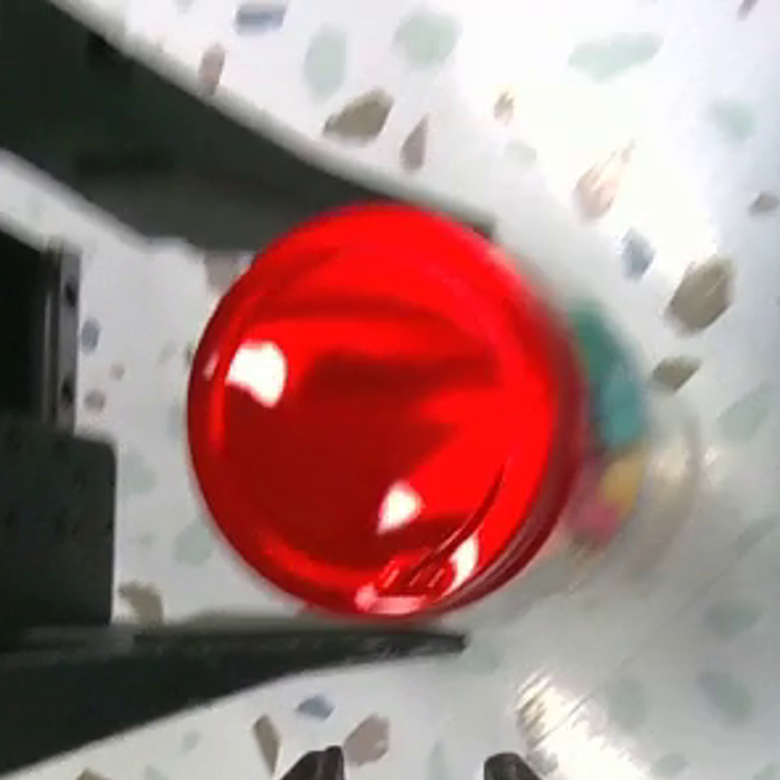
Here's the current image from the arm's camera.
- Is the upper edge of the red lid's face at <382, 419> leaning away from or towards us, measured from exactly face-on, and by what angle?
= 6° away
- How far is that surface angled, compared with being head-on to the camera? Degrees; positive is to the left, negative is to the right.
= 26
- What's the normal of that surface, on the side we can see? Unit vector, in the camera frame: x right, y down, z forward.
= x=-0.43, y=-0.11, z=-0.90
